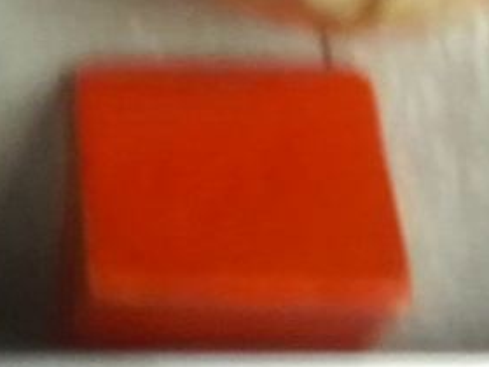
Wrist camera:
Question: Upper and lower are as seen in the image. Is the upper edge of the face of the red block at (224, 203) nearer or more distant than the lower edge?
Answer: More distant

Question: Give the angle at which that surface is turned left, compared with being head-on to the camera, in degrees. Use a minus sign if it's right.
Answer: -12

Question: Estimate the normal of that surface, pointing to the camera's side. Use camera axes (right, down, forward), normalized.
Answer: x=0.17, y=-0.60, z=-0.78

